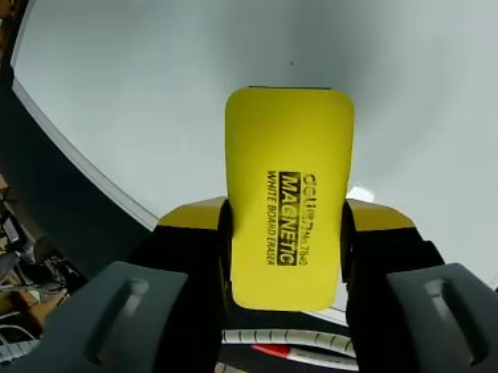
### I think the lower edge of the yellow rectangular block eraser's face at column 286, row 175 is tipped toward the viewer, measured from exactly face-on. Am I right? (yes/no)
no

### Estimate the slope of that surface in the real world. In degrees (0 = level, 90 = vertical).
8 degrees

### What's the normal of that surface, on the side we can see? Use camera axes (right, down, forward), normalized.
[-0.13, 0.27, -0.95]

